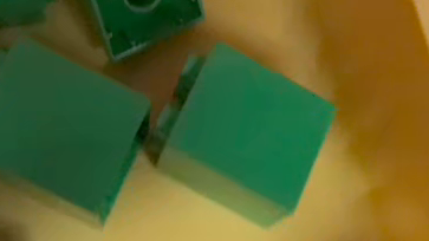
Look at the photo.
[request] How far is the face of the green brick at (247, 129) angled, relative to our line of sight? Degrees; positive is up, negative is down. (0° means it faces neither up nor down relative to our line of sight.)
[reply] 13
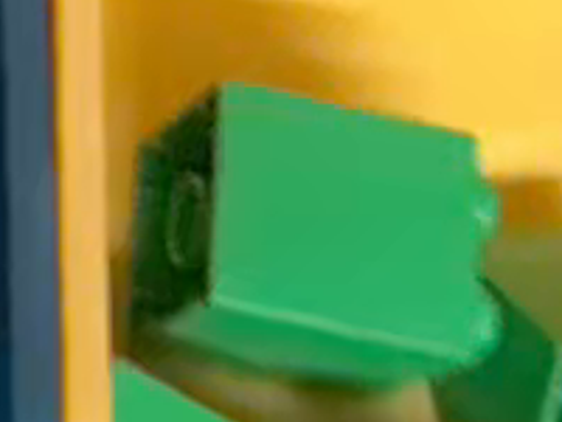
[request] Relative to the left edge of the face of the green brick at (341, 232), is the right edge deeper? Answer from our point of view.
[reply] Yes.
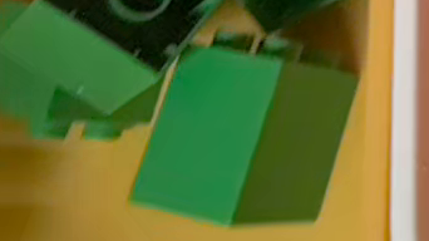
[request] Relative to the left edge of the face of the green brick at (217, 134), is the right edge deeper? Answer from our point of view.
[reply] No.
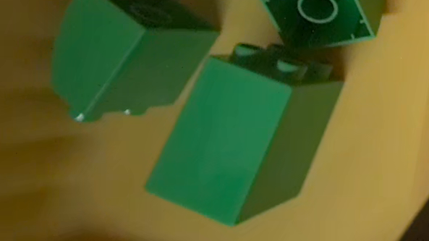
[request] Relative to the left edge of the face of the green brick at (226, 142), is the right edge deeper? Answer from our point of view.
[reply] No.
